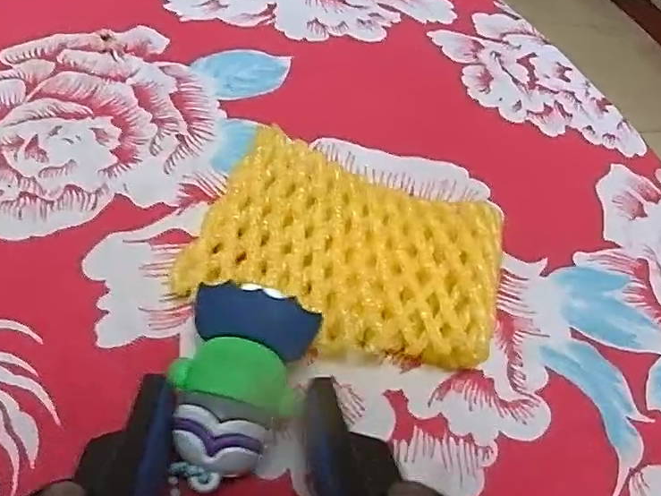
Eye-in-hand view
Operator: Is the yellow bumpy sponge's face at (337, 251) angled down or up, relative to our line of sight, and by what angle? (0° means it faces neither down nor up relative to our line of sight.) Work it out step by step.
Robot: Normal (right, down, forward): [0.20, -0.44, -0.88]
Result: 26° up
